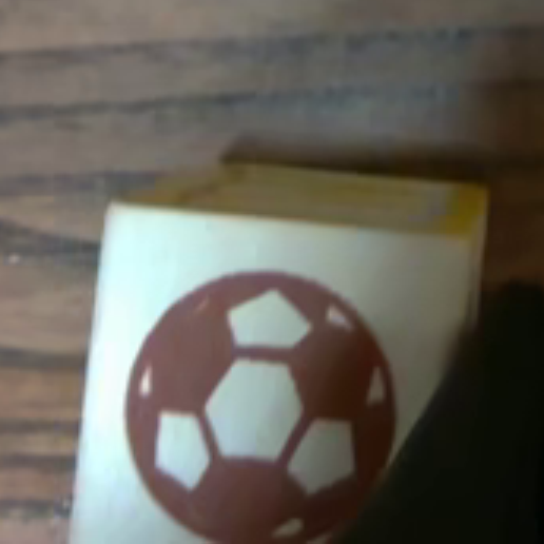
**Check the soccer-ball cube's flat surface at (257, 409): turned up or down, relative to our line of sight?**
Down.

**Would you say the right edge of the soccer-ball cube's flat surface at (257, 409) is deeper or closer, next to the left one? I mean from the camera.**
Closer.

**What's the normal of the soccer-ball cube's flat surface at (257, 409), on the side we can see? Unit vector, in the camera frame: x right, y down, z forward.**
(-0.31, 0.12, -0.95)

